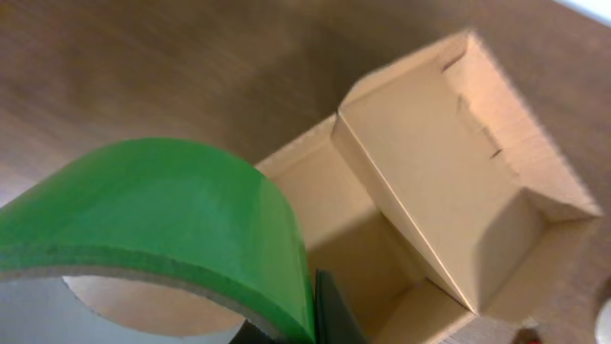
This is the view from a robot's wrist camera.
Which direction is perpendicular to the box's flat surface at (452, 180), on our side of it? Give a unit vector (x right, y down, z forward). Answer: x=0.30, y=-0.26, z=-0.92
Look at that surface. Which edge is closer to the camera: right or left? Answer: the left edge
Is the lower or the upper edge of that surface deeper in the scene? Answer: the upper edge
